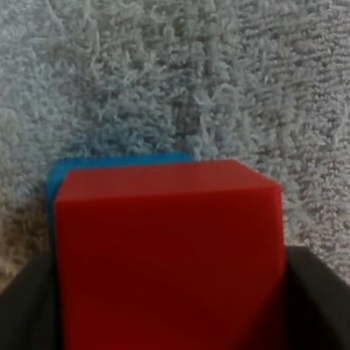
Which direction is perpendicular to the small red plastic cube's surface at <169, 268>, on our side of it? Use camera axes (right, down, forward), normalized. x=0.12, y=0.14, z=-0.98
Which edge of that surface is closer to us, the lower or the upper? Upper.
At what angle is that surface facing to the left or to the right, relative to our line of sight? Right by 7 degrees.
